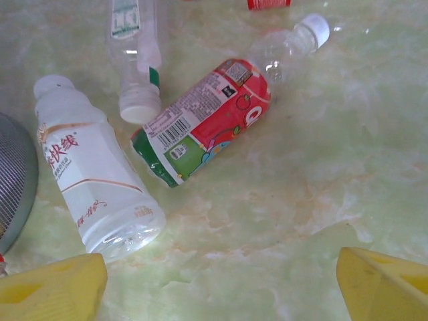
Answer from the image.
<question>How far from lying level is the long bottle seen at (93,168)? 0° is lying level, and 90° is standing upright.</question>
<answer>2°.</answer>
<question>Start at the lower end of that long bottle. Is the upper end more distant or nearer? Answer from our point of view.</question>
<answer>More distant.</answer>
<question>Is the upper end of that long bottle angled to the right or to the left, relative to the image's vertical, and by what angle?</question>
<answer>To the left by 25°.</answer>
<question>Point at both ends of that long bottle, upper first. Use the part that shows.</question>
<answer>(51,75) and (132,252)</answer>
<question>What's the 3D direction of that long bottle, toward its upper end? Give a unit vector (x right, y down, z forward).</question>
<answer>x=-0.53, y=-0.77, z=0.37</answer>
